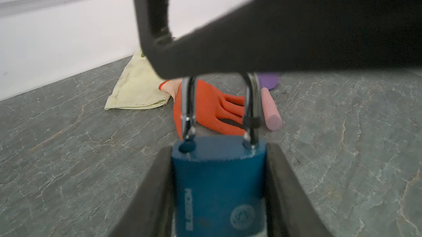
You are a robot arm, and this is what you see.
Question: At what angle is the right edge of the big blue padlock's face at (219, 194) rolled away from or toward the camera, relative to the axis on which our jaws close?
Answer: 0°

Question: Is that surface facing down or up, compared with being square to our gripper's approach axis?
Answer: up

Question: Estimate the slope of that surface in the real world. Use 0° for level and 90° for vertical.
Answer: 67°

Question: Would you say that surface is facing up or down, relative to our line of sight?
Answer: down

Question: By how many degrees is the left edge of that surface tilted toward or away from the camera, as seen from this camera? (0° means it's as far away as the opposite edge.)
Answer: toward by 2°

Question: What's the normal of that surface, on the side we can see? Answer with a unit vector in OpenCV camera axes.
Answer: x=0.00, y=0.37, z=-0.93

